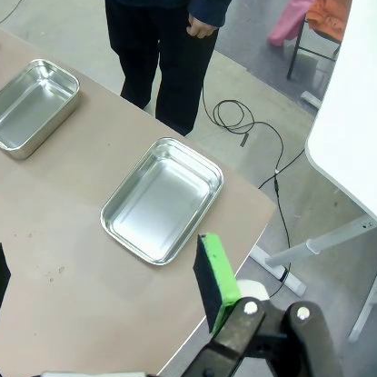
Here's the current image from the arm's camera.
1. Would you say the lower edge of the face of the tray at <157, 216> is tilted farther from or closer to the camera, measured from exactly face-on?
Closer
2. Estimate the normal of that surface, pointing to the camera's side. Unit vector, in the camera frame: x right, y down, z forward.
[0.19, -0.33, -0.93]
